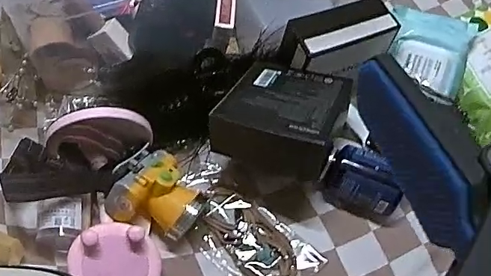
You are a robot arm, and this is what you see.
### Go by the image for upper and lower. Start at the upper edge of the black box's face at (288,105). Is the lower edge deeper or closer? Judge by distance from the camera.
Closer

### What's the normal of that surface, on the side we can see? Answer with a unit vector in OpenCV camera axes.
(0.00, -0.76, -0.65)

